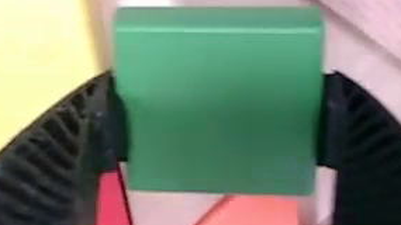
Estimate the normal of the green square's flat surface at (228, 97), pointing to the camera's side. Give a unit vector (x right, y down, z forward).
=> (-0.11, 0.49, -0.87)
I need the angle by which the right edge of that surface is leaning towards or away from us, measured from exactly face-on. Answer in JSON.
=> {"direction": "towards", "degrees": 5}
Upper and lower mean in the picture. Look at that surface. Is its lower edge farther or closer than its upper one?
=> Farther.
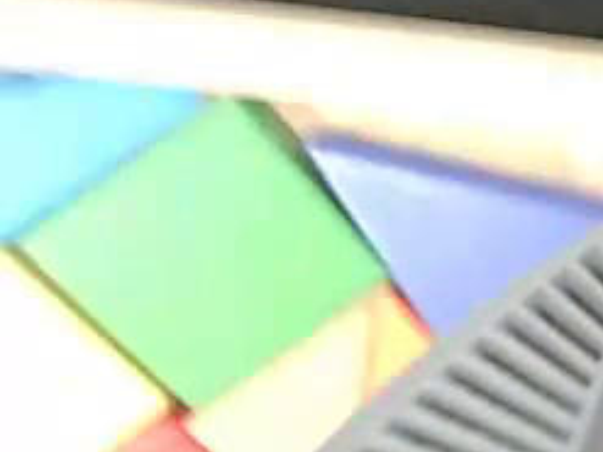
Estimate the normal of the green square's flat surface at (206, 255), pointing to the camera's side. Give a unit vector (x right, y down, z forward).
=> (-0.14, 0.38, -0.91)
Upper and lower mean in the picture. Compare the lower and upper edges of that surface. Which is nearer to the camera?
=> Upper.
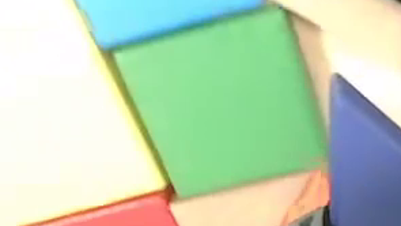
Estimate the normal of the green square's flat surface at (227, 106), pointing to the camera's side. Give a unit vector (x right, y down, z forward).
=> (-0.20, 0.39, -0.90)
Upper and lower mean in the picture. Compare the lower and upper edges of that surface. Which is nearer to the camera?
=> Upper.
